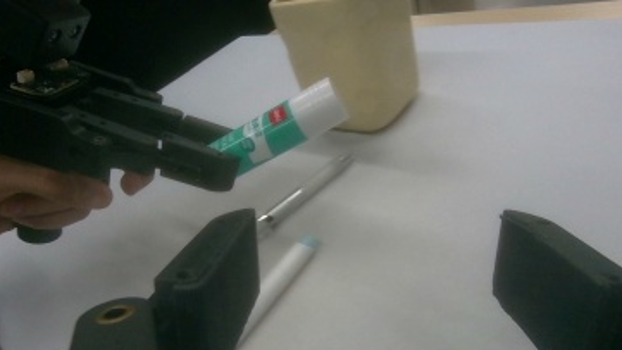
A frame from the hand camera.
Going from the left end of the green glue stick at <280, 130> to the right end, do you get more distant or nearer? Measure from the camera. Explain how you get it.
Ends: right <340, 98>; left <219, 162>
Axis, left to right (right, down, forward): [0.87, -0.43, -0.23]
Result: Nearer
